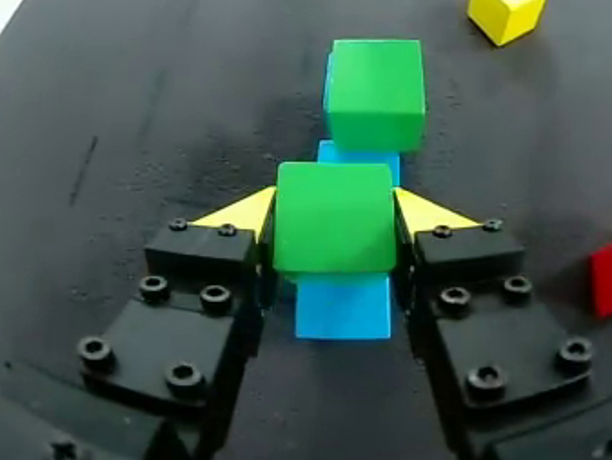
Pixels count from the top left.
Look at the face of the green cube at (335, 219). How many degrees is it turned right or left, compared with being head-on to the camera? 2 deg left
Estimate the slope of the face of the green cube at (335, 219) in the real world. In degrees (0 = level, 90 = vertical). 6 deg
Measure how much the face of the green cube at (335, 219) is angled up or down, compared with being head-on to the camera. 20 deg up
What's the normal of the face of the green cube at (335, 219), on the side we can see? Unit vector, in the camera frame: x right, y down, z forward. x=-0.09, y=-0.31, z=-0.95
